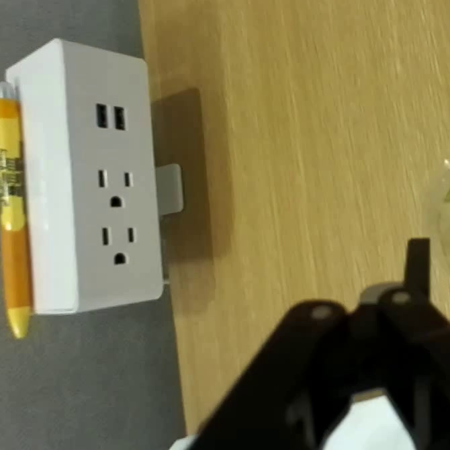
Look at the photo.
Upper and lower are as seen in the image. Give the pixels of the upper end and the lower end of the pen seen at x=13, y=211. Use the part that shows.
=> x=7, y=82 and x=19, y=338
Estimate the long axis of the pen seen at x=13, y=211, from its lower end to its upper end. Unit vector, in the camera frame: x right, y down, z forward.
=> (-0.08, -0.99, 0.10)
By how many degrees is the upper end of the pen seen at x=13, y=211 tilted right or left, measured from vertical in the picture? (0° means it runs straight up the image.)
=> left by 3°
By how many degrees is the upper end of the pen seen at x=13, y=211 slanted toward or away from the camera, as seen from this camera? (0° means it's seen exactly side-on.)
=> away from the camera by 9°
